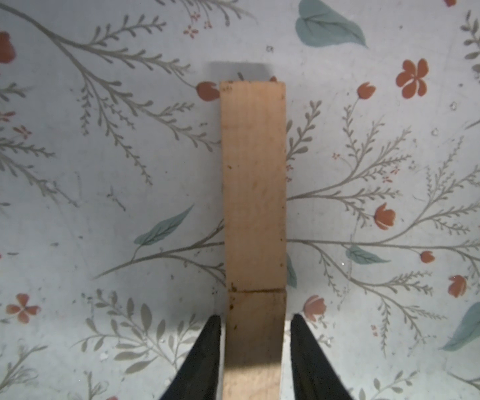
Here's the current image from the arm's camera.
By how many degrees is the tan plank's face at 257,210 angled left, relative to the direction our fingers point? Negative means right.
-5
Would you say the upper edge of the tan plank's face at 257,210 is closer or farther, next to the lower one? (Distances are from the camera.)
Closer
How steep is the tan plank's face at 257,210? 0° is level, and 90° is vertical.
1°
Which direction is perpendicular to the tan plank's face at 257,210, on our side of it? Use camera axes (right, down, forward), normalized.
(0.03, 0.14, -0.99)
